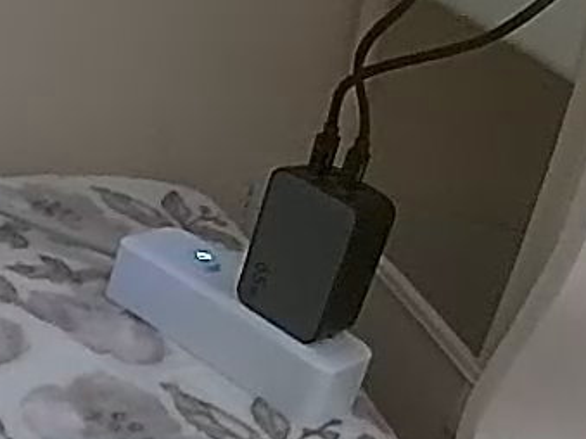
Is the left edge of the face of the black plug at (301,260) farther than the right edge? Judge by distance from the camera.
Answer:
yes
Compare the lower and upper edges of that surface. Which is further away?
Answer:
the lower edge
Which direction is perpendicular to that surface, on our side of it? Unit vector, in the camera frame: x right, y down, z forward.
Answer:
(-0.46, 0.16, -0.87)
